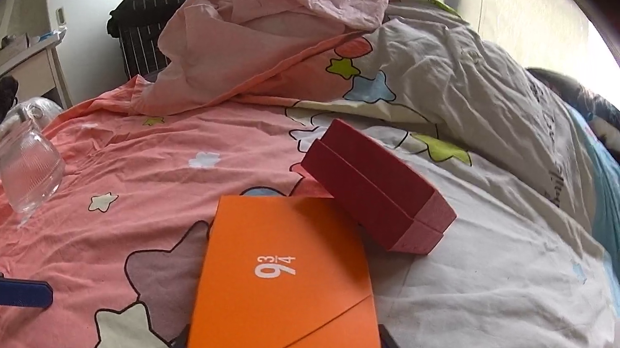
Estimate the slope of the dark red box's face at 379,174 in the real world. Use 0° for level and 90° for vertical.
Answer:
51 degrees.
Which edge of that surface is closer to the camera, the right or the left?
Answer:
The right edge.
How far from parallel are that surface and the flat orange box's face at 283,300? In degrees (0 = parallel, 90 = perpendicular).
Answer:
53 degrees.
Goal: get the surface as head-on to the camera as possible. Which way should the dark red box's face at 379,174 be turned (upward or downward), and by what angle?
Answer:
Turn it downward by 18 degrees.
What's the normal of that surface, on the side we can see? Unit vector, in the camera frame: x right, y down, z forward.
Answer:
[-0.60, -0.27, -0.75]
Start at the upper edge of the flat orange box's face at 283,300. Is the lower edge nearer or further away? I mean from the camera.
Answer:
Nearer.
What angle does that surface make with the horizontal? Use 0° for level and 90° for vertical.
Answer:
2 degrees.
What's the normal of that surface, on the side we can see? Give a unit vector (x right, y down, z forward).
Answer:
[0.07, -0.82, -0.56]
